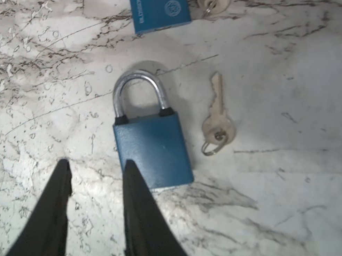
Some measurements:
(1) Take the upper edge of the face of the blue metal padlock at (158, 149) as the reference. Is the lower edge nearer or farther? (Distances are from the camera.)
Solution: farther
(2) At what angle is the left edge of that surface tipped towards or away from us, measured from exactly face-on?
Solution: 5° away from us
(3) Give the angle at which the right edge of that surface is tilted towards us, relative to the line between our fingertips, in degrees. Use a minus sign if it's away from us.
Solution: 19
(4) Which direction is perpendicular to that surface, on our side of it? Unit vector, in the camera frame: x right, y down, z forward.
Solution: [-0.03, 0.18, -0.98]
